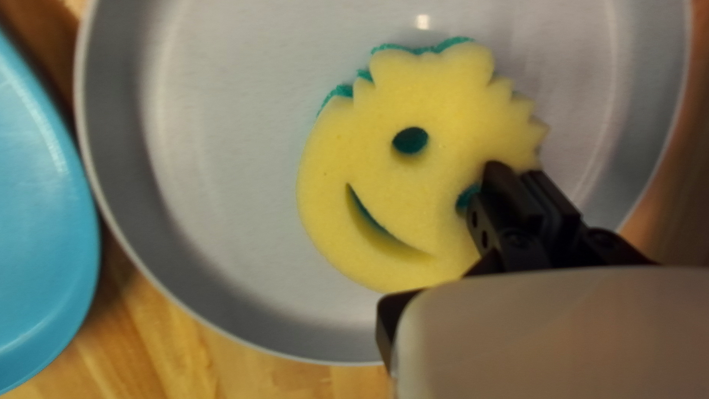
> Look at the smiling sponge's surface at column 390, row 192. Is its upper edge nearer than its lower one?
Yes.
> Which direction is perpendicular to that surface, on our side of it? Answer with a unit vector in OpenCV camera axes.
[-0.05, 0.35, -0.93]
